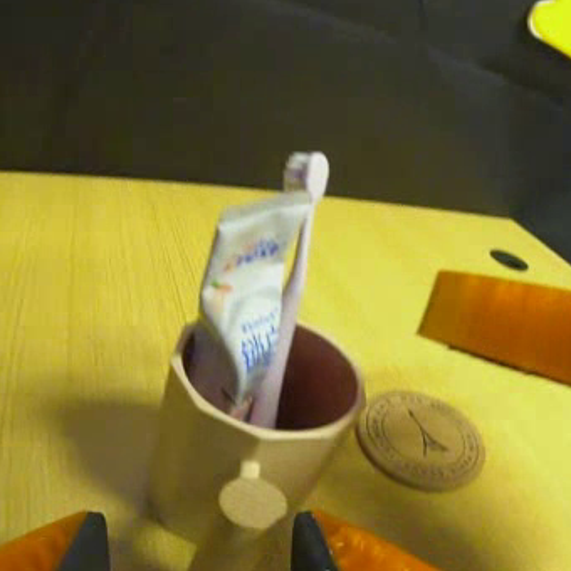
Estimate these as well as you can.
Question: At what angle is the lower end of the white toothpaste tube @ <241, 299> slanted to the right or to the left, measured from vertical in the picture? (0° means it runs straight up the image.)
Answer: 12° left

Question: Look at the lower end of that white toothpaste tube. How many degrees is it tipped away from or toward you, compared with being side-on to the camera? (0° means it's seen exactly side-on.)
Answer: 21° away

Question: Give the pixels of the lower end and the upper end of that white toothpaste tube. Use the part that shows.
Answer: <217, 413> and <265, 184>

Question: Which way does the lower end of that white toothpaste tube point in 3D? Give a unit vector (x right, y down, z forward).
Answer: [-0.19, 0.94, 0.29]

